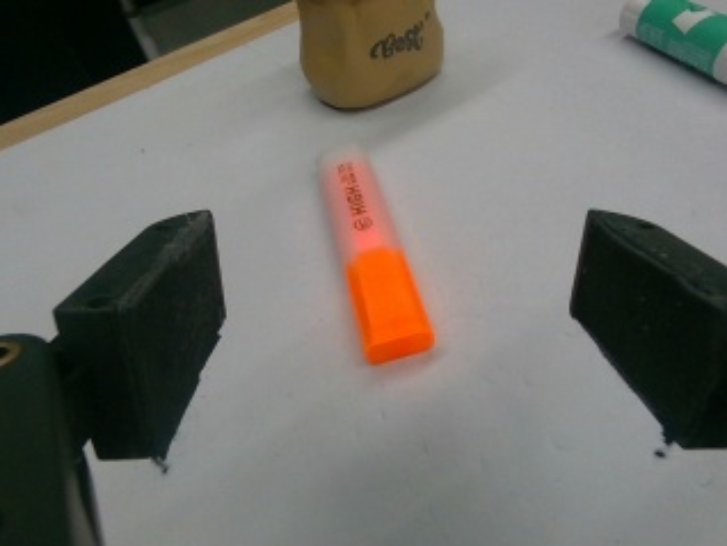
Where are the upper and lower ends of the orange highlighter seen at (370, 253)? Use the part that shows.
(338, 149) and (402, 356)

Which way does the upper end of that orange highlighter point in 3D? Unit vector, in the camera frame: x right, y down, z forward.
x=-0.20, y=-0.71, z=0.67

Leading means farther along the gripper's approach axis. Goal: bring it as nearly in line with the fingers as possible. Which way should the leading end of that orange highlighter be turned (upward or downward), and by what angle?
Turn it 29° down

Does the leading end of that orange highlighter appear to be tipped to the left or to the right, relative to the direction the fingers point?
Left

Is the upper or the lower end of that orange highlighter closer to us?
Lower

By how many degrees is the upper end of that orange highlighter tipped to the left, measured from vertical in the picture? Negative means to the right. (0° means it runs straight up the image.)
17

